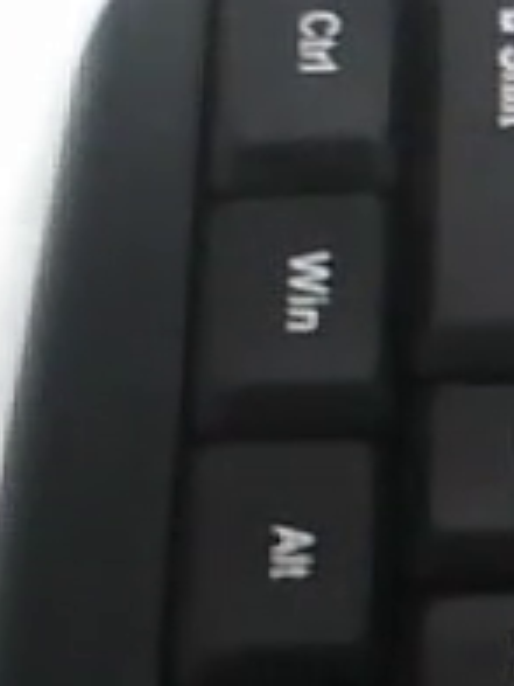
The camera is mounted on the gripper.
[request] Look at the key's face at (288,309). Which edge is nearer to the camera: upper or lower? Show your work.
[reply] Normal (right, down, forward): (-0.36, -0.46, -0.81)
Result: The lower edge
